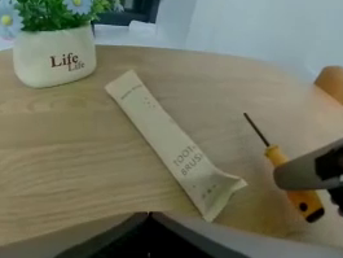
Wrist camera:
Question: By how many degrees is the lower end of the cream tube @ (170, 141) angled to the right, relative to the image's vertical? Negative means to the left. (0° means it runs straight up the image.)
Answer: 39

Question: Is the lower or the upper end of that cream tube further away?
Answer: upper

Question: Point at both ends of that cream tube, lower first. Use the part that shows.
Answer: (224, 210) and (118, 76)

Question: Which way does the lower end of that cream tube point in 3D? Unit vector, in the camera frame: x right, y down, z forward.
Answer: x=0.56, y=0.66, z=-0.50

